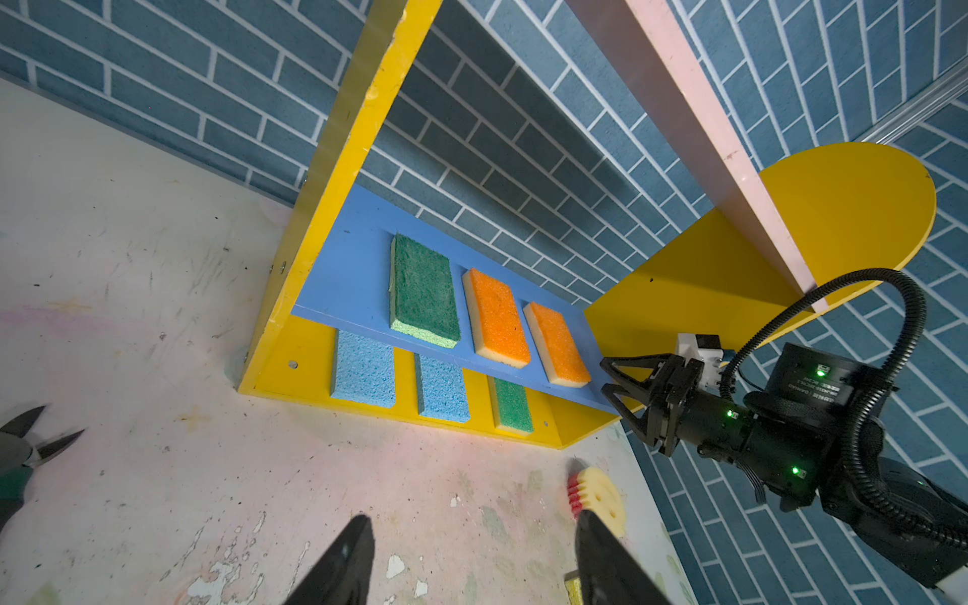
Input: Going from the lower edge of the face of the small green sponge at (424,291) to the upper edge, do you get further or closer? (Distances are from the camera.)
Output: Further.
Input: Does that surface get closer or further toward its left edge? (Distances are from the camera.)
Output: Closer.
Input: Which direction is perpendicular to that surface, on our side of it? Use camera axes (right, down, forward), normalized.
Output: x=0.62, y=-0.58, z=-0.52
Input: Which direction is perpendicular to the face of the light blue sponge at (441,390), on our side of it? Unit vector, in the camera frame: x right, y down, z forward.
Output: x=0.62, y=-0.60, z=-0.51
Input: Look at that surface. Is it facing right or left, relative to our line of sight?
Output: Right.
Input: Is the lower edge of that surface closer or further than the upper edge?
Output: Closer.
